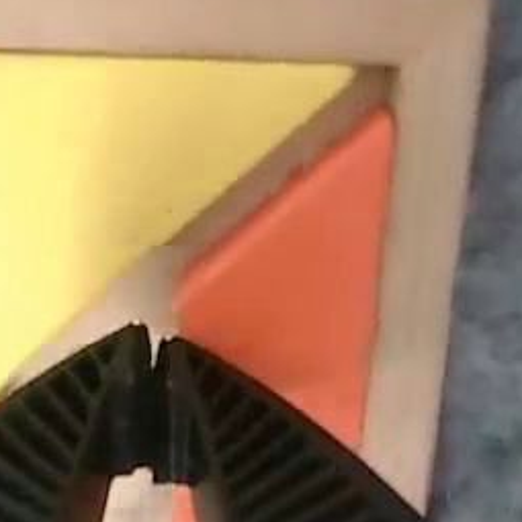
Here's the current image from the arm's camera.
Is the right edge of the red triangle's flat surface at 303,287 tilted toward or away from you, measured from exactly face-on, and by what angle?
4° away from me
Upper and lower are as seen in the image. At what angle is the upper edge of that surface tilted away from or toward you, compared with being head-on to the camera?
24° toward me
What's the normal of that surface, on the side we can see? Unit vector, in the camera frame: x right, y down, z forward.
[0.03, 0.37, -0.93]
